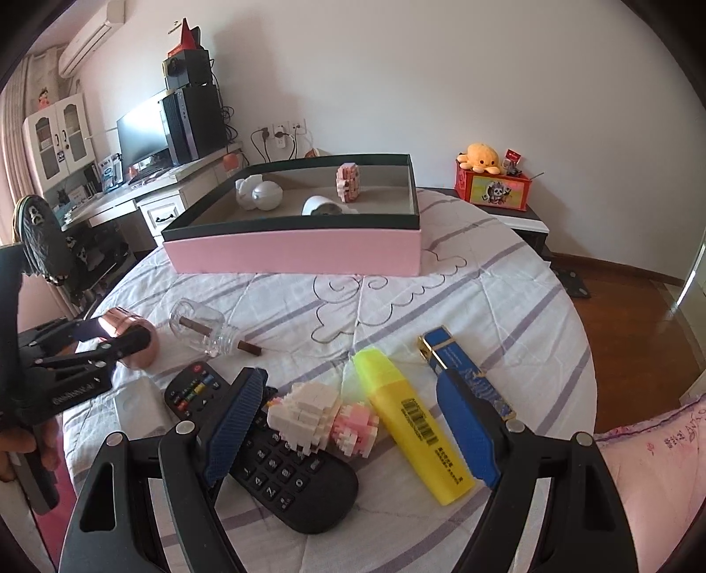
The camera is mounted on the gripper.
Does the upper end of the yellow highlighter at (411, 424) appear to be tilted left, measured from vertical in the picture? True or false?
True

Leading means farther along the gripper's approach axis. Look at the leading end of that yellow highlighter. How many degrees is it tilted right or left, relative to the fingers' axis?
27 degrees left

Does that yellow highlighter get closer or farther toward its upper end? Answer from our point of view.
Farther

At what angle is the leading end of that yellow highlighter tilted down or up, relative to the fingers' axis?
26 degrees up

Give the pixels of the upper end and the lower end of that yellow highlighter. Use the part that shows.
(363, 349) and (459, 497)

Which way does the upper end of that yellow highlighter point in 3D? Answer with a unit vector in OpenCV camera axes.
(-0.42, -0.56, 0.71)

